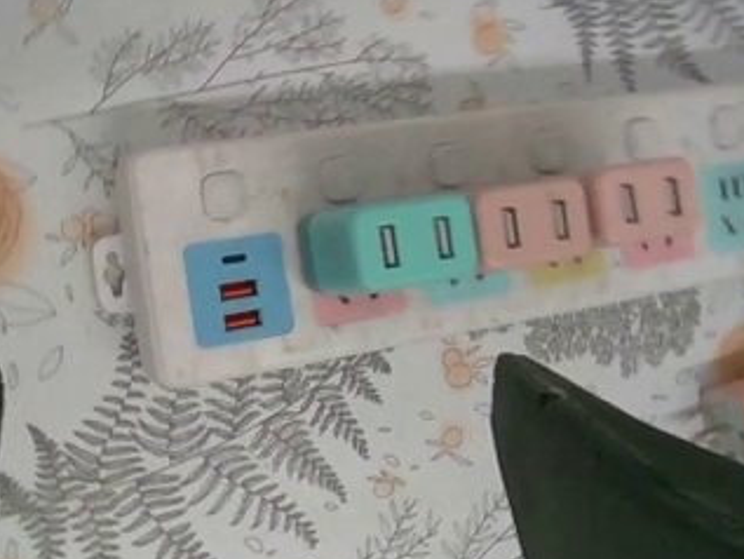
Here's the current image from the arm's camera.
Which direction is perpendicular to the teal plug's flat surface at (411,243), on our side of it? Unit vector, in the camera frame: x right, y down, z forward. [0.43, 0.00, -0.90]
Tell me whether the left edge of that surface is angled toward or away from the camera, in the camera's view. Toward.
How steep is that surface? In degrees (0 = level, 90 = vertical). 1 deg.
